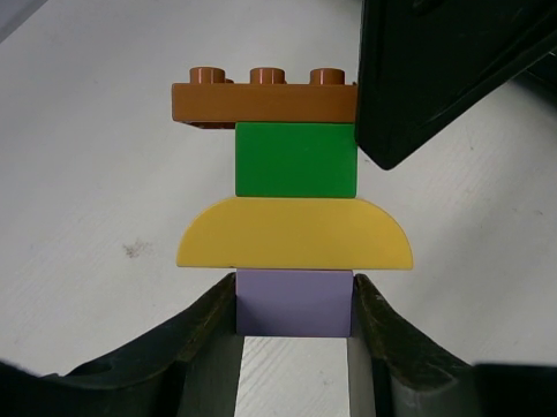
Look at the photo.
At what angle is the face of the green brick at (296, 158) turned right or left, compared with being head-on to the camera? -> 2° left
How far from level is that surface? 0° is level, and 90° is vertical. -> 22°
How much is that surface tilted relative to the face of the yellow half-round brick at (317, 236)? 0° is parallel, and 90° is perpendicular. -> 4°
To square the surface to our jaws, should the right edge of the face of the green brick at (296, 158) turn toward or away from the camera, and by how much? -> 0°
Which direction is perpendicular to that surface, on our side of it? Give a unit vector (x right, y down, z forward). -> [-0.07, 0.03, -1.00]
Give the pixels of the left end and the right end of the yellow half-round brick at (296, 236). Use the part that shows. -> (177, 236) and (413, 236)
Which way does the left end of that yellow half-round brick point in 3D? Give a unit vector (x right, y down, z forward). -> [-1.00, 0.00, 0.06]
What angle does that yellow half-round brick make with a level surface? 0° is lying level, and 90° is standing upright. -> 7°
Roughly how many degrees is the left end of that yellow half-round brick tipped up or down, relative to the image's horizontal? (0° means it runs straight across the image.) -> 0°
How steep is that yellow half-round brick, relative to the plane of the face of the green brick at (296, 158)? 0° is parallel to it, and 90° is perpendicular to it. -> 1°
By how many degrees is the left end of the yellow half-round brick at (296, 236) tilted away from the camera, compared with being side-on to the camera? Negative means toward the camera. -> 1
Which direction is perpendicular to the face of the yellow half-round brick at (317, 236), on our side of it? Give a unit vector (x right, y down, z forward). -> [-0.04, 0.10, -0.99]
